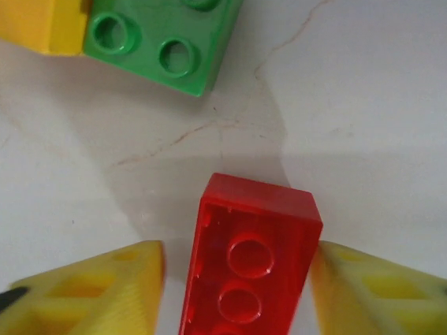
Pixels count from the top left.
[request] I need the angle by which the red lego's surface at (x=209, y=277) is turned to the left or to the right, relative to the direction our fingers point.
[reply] To the left by 4 degrees.
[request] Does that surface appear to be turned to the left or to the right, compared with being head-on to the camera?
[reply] To the left.
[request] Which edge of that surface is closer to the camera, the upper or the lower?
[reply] The upper edge.
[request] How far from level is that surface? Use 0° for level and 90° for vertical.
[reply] 1 degree.
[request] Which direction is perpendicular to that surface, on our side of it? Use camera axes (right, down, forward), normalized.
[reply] x=-0.11, y=0.32, z=-0.94
